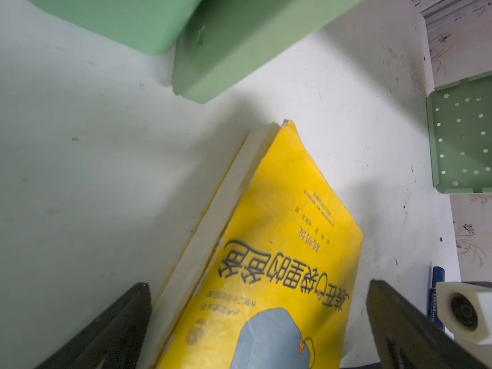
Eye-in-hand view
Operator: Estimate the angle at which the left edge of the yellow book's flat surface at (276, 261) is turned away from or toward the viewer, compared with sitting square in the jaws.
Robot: 42 degrees toward.
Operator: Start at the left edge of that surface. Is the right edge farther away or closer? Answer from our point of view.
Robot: Farther away.
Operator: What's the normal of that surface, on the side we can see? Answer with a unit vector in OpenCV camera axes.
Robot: [0.62, -0.05, -0.78]
